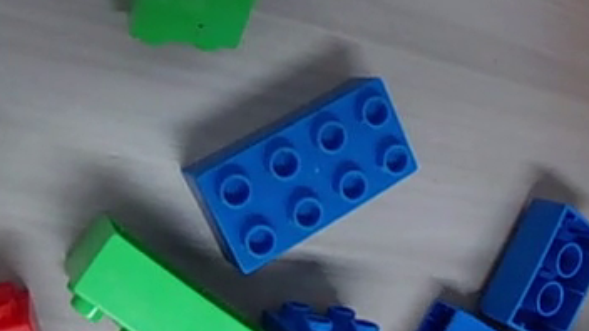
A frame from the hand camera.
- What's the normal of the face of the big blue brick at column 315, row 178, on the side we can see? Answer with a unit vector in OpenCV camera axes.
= x=0.38, y=0.04, z=-0.92
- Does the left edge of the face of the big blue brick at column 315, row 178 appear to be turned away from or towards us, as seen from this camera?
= Towards.
